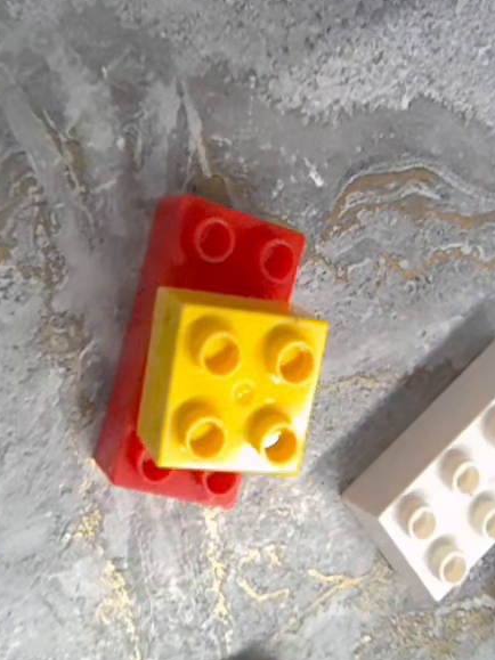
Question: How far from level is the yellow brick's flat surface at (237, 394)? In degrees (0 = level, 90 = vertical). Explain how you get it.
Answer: Normal (right, down, forward): x=0.31, y=0.13, z=-0.94
Up: x=0.40, y=0.11, z=-0.91
Result: 5°

